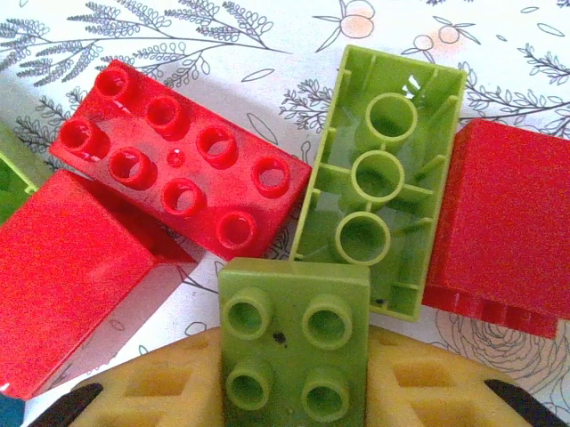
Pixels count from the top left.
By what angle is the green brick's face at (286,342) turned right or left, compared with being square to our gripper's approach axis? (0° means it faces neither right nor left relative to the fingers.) Left by 7 degrees.
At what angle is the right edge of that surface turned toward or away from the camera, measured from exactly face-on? Toward by 8 degrees.
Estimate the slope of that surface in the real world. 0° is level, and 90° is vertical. 19 degrees.
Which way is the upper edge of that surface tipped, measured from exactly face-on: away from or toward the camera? Toward.
